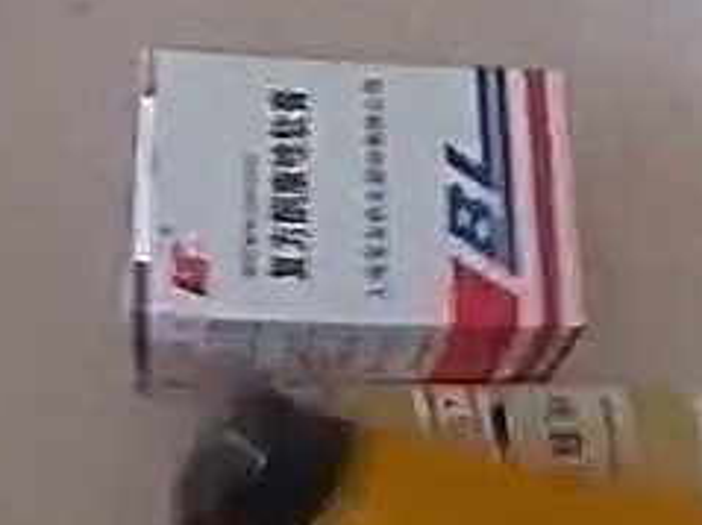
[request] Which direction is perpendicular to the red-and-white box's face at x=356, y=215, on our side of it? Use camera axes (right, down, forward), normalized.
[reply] [0.12, -0.33, -0.94]
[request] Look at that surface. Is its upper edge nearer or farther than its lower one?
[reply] farther
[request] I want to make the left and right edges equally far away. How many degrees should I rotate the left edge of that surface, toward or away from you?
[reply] turn it 8 degrees away from me
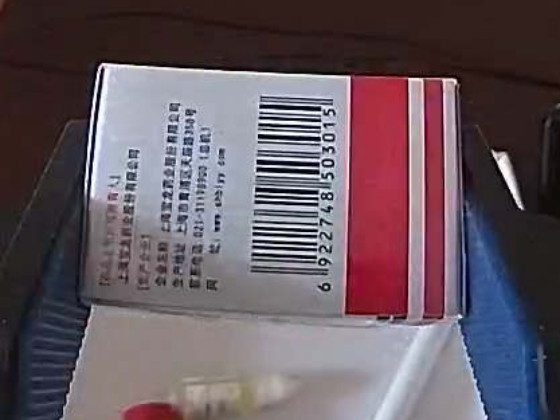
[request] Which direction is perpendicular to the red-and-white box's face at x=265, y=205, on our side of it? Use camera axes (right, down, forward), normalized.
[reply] [0.02, -0.16, -0.99]
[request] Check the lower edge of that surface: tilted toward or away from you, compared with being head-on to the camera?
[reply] toward
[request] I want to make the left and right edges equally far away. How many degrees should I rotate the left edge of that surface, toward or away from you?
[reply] 0 degrees
